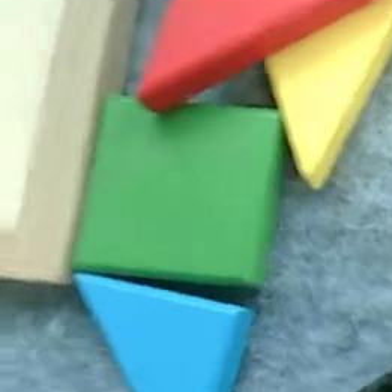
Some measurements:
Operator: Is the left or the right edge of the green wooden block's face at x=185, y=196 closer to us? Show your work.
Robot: Normal (right, down, forward): (-0.39, -0.20, -0.90)
Result: Right
